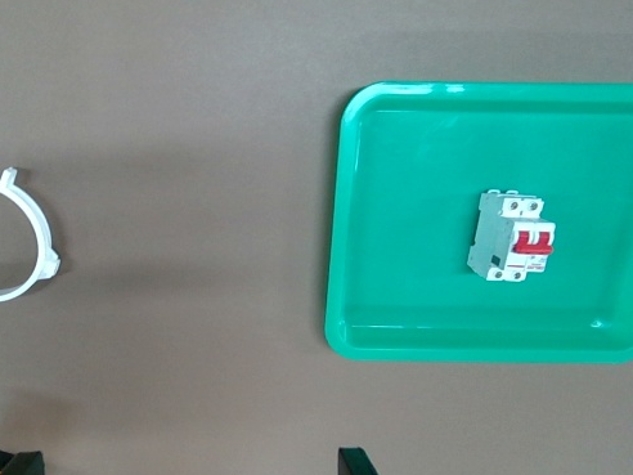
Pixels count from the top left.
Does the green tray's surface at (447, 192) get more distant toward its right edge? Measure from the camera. Yes
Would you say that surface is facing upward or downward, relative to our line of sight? Down
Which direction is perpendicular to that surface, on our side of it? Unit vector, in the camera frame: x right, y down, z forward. x=0.16, y=0.24, z=-0.96
